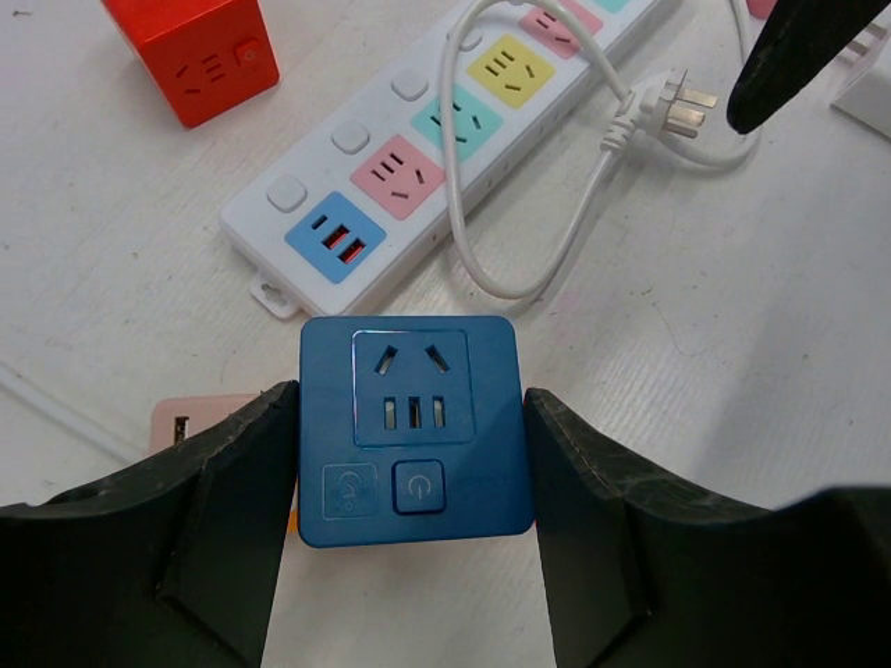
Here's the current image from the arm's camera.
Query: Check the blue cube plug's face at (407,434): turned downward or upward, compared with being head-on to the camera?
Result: up
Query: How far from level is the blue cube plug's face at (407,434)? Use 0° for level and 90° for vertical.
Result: 7 degrees
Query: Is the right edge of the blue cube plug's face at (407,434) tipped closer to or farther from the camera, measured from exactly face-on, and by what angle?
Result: 4 degrees farther
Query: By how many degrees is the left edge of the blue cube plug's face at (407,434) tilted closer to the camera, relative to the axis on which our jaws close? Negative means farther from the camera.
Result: 7
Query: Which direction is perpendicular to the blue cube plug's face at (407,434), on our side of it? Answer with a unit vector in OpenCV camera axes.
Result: [0.13, -0.36, -0.92]
